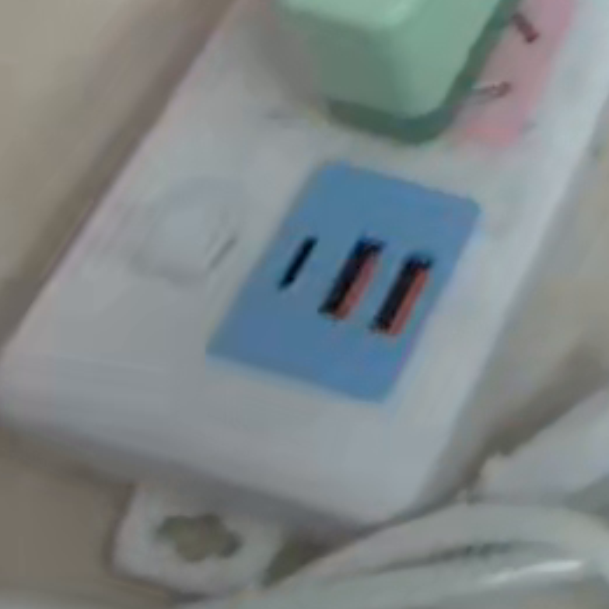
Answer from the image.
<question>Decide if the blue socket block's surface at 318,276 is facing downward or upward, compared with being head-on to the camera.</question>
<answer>up</answer>
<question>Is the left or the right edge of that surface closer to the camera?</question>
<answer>right</answer>
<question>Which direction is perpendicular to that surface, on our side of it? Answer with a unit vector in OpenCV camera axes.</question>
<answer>x=-0.22, y=-0.35, z=-0.91</answer>
